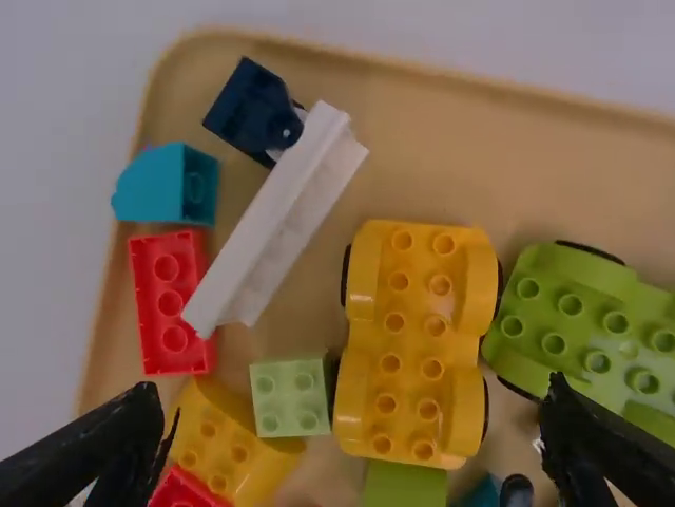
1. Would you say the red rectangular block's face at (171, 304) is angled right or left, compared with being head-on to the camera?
left
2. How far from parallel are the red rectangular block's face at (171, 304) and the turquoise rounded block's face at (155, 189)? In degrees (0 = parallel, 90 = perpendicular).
3 deg
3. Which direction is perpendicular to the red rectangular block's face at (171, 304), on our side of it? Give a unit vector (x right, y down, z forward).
[-0.17, 0.00, -0.99]
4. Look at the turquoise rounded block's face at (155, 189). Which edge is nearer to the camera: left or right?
the right edge
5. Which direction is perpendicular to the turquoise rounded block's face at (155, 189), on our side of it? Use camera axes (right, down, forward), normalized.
[-0.21, -0.02, -0.98]
